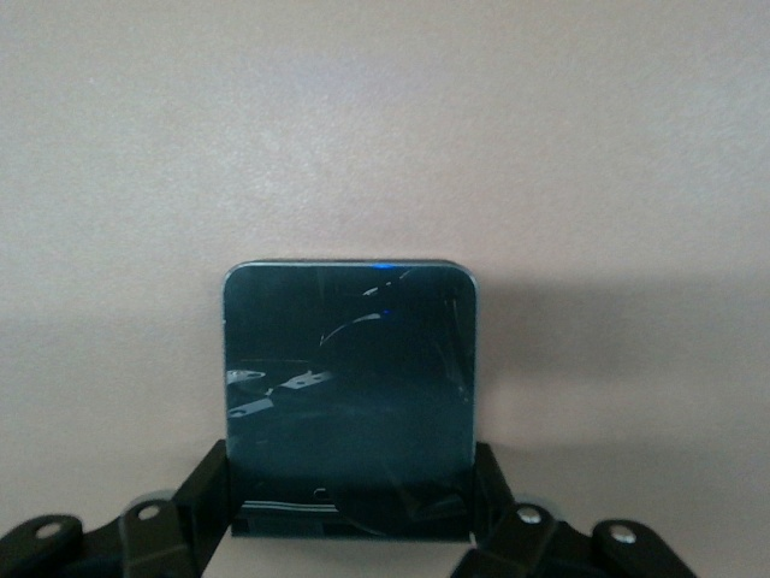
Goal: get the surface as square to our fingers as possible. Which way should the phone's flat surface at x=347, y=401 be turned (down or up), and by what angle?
Turn it down by 3 deg

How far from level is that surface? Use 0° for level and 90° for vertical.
2 deg

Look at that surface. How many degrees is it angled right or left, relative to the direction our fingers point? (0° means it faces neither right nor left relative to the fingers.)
Left by 2 deg

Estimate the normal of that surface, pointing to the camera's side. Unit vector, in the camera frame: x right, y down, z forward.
[-0.03, 0.06, -1.00]

